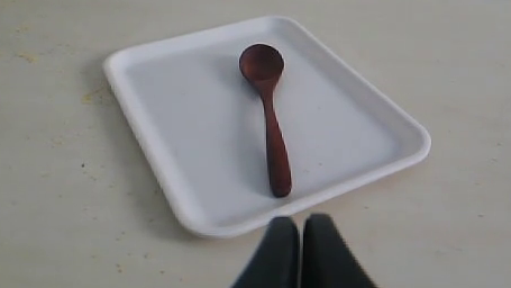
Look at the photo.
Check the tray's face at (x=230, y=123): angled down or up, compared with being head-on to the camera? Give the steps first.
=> Normal (right, down, forward): x=-0.03, y=-0.77, z=-0.63
Result: up
